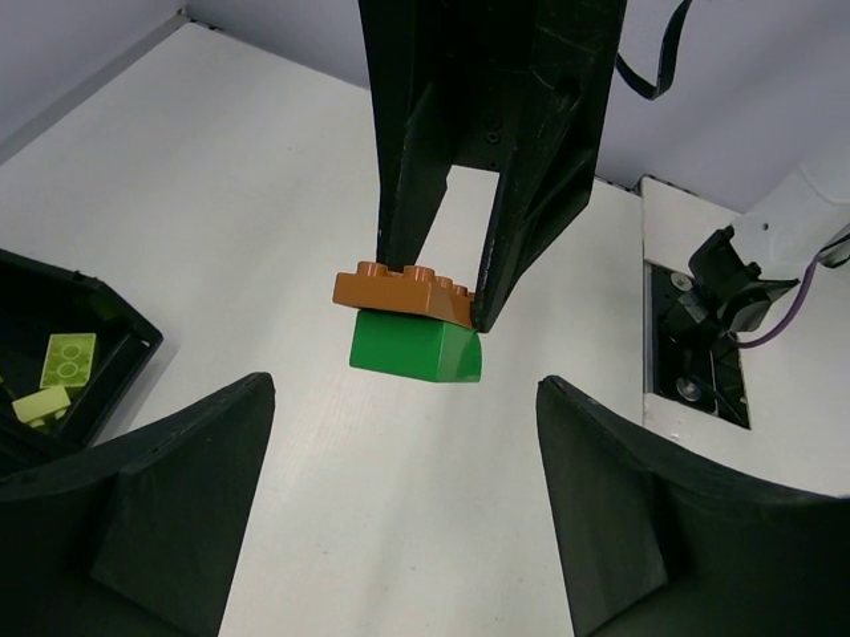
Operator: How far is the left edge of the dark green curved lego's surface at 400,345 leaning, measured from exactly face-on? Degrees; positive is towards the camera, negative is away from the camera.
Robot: -23
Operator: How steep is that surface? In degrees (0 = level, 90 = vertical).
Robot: 48 degrees
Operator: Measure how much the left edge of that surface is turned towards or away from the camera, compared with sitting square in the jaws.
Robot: 21 degrees away
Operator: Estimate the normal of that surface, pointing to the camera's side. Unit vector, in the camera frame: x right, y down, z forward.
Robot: [-0.35, -0.02, -0.94]
